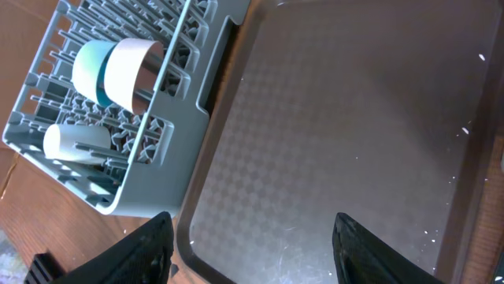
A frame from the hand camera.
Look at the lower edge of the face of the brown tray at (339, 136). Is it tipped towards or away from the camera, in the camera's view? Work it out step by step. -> Normal (right, down, forward): (-0.50, -0.24, -0.83)
Result: Towards
